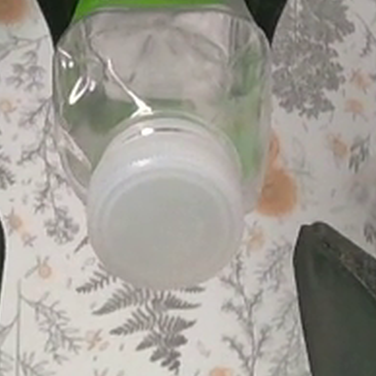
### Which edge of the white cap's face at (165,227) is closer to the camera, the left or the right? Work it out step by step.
Normal (right, down, forward): [0.15, 0.53, -0.83]
Result: the left edge

